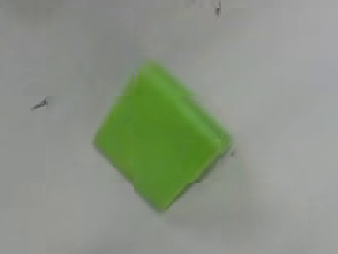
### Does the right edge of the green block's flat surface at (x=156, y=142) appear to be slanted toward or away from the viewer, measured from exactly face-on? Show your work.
Normal (right, down, forward): (-0.43, 0.18, -0.89)
Result: toward the viewer

